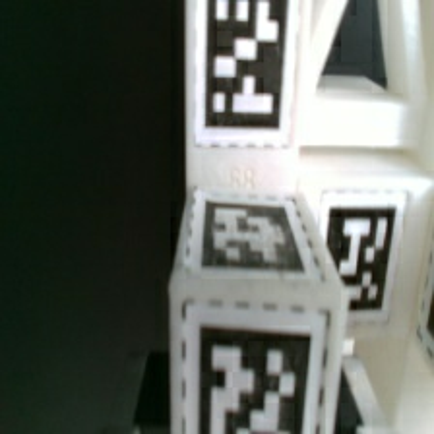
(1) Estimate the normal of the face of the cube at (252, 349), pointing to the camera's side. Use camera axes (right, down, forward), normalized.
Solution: x=0.01, y=0.32, z=-0.95
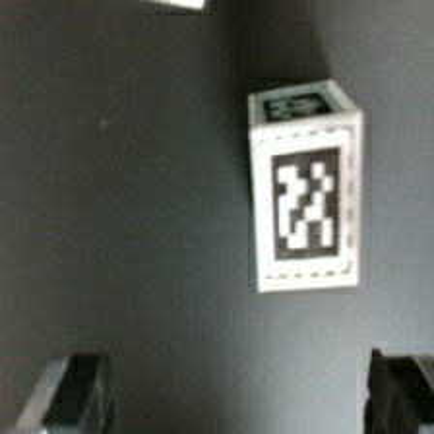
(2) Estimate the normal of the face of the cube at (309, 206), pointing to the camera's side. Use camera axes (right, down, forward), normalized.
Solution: x=-0.08, y=0.36, z=-0.93
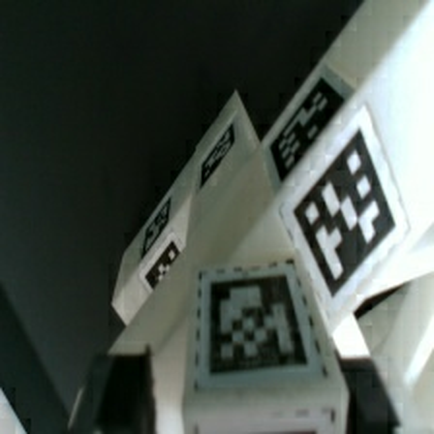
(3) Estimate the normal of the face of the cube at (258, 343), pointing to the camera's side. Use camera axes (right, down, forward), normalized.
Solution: x=-0.01, y=-0.92, z=-0.39
